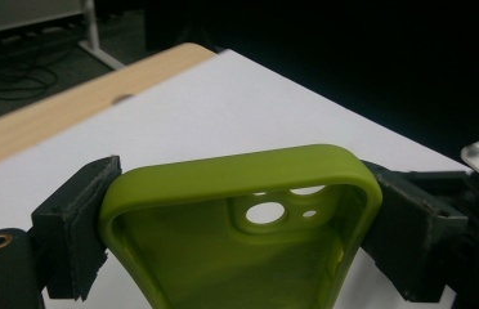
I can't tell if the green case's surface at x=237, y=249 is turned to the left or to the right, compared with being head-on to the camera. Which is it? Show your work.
Normal (right, down, forward): (0.14, 0.58, -0.80)
Result: right
